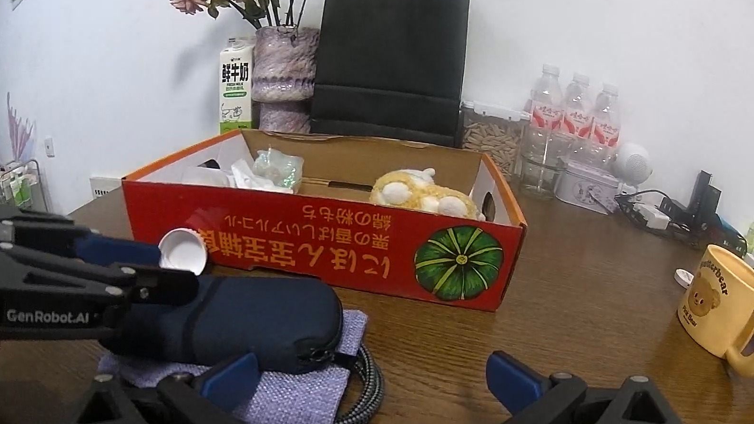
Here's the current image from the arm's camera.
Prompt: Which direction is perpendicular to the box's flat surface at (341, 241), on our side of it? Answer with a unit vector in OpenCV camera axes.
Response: [-0.16, 0.41, -0.90]

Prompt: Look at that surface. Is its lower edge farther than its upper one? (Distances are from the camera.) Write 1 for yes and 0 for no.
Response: 1

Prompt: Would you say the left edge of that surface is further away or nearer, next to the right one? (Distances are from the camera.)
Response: Further away.

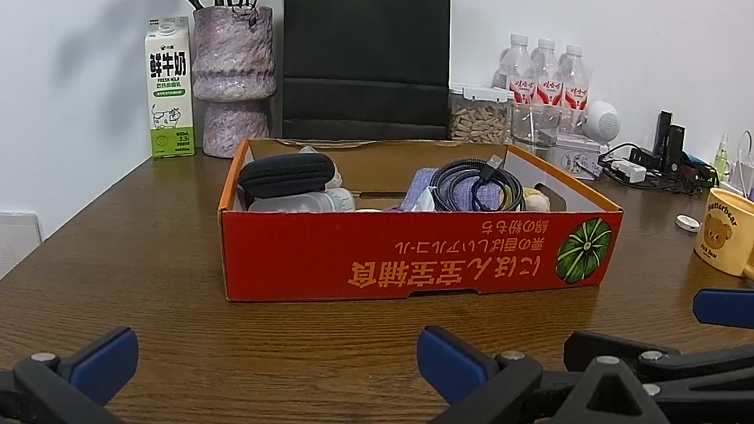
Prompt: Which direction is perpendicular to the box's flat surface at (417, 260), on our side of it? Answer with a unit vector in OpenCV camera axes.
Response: [0.20, 0.42, -0.88]

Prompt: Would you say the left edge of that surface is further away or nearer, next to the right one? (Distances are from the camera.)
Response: Nearer.

